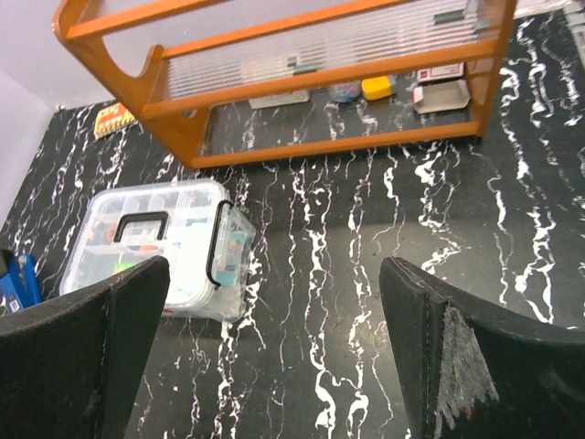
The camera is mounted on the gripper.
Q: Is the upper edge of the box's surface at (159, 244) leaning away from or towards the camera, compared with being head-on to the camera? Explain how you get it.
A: Normal (right, down, forward): x=-0.31, y=-0.40, z=-0.86
Result: Away
